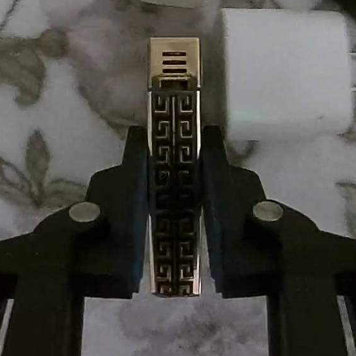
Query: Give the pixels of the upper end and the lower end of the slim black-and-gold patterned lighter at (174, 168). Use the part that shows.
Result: (175, 37) and (173, 297)
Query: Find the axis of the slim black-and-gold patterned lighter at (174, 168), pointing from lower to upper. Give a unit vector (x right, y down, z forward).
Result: [0.00, -0.98, -0.19]
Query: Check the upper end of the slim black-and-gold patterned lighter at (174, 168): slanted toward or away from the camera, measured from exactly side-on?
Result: Toward
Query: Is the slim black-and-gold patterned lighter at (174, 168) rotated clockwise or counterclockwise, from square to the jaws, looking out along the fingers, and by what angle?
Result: 0 deg
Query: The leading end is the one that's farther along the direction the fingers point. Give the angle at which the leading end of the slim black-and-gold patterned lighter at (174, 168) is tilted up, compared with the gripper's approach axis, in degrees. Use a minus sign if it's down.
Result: 65
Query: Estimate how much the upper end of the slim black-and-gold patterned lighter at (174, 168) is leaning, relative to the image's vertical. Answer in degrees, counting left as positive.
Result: 0
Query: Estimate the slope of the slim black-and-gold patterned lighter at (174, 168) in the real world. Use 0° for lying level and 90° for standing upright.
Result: 3 deg
